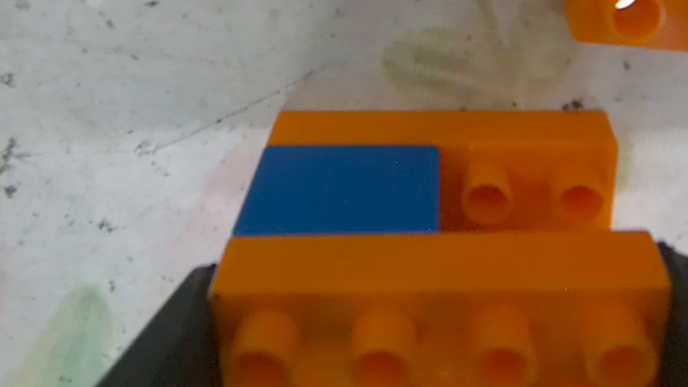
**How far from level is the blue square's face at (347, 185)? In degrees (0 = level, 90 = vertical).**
89 degrees

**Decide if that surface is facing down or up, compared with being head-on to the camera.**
up

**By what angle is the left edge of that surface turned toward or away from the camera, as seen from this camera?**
away by 6 degrees

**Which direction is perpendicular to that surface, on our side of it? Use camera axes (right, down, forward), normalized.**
[-0.07, -0.76, -0.64]

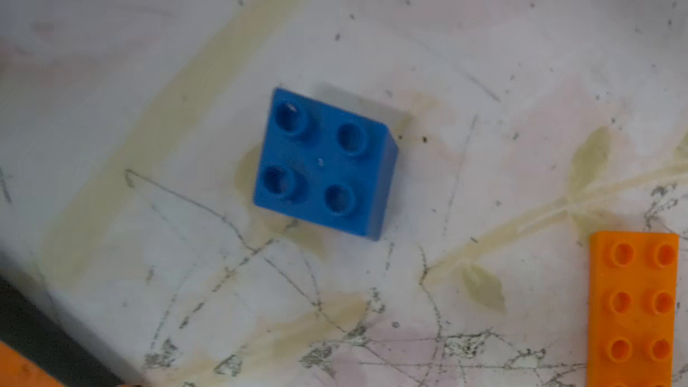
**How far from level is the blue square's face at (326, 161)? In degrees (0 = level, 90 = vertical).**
2 degrees

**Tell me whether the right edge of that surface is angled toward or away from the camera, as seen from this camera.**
toward

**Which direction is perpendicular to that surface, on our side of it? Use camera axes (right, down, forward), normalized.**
[-0.25, -0.16, -0.96]

